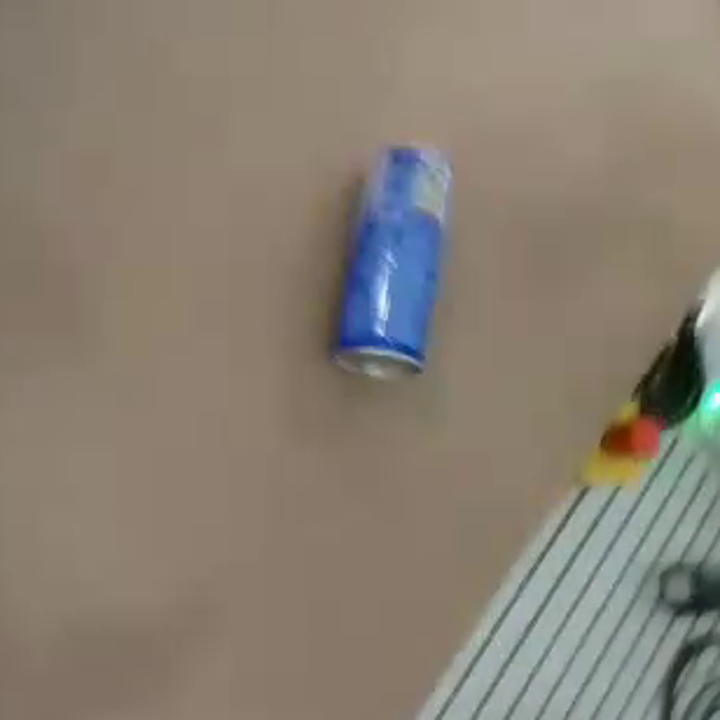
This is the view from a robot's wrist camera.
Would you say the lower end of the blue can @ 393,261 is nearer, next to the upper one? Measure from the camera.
yes
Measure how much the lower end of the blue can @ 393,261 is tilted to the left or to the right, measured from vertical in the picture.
9 degrees left
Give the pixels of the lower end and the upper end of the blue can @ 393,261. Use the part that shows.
377,377 and 414,146
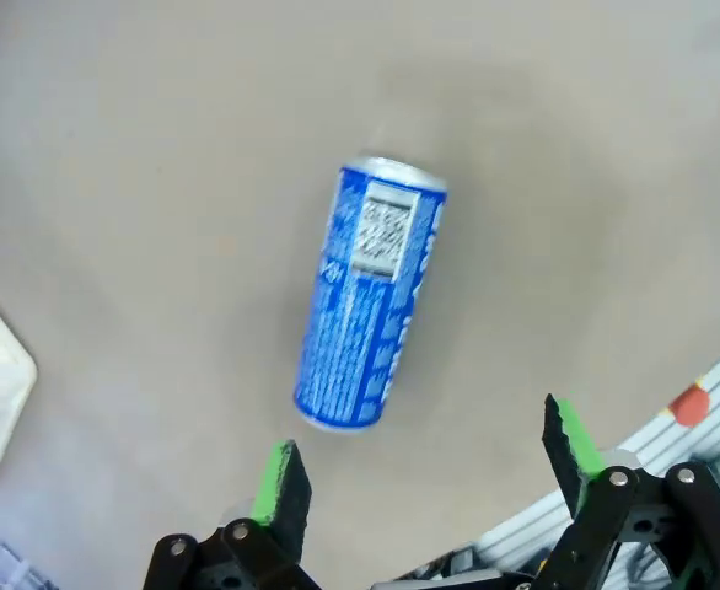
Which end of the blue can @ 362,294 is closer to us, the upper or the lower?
upper
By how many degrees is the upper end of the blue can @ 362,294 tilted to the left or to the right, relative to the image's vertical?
14 degrees right
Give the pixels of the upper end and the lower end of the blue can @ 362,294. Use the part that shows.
397,161 and 331,429
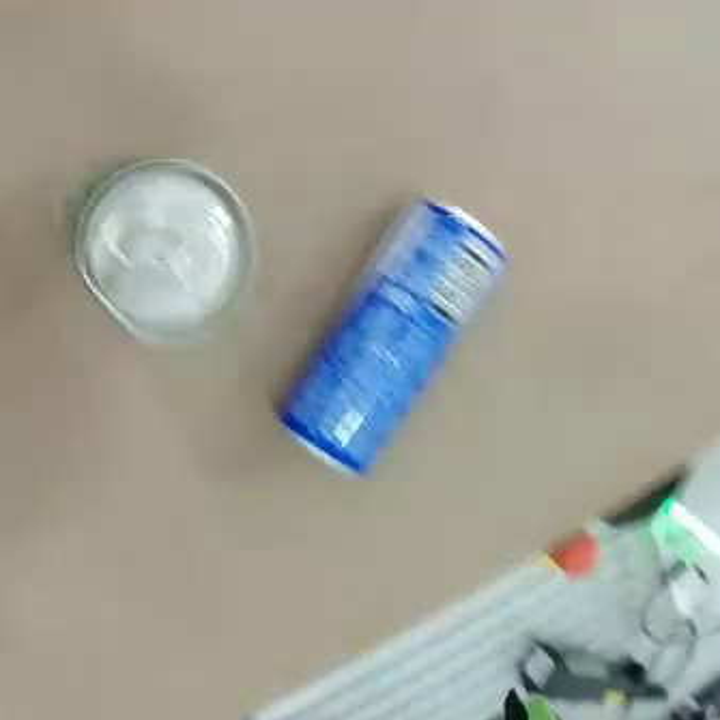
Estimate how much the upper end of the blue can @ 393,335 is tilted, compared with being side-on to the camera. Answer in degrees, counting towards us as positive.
-5
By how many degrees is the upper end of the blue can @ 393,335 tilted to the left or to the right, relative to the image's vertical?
33 degrees right
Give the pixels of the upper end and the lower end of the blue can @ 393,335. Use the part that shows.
470,216 and 316,454
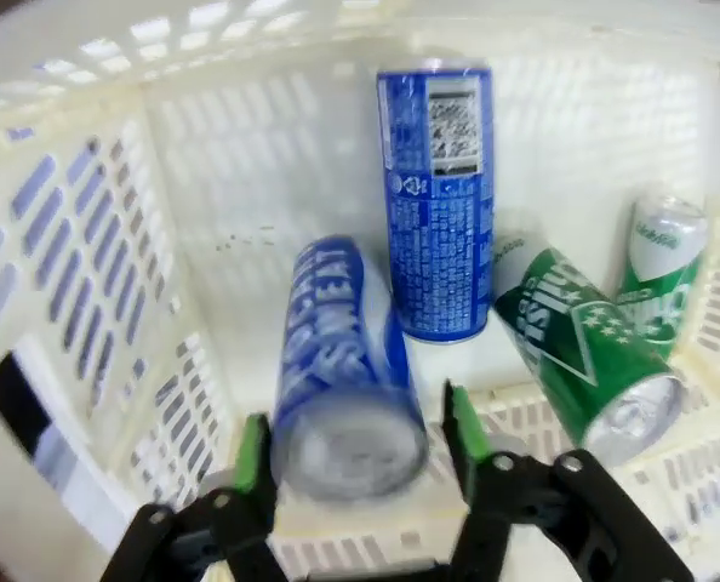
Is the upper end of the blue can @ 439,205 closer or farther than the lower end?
closer
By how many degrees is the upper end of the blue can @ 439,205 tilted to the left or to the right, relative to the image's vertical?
2 degrees left
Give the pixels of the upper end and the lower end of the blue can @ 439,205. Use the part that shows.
430,69 and 441,341
